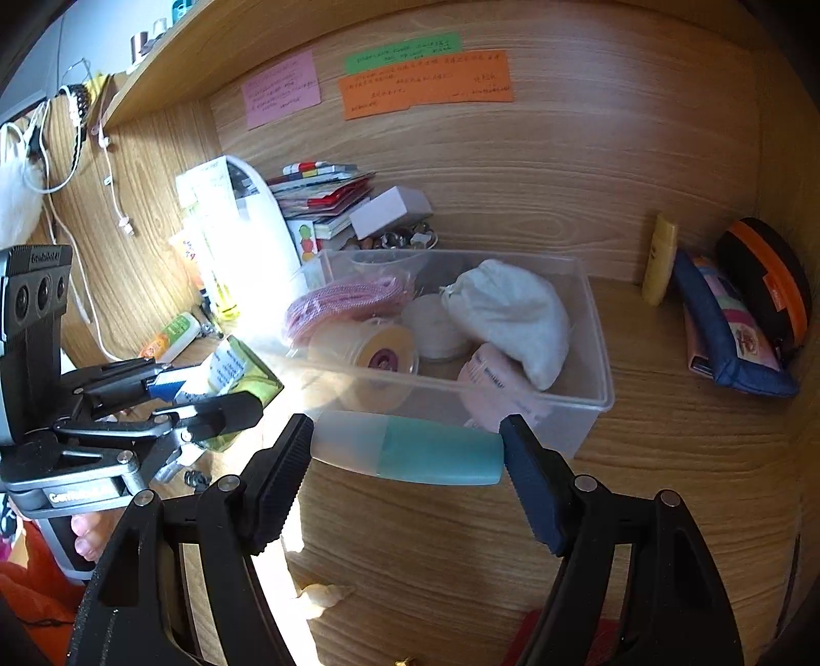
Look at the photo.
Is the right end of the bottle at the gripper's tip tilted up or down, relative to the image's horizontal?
Down.

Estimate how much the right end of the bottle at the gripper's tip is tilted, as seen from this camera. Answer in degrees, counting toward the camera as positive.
5

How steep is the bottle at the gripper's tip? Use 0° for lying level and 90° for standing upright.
10 degrees.

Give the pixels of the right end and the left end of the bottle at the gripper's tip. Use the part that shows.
(503, 462) and (313, 432)

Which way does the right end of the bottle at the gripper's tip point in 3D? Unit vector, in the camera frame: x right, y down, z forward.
(0.99, 0.12, -0.12)

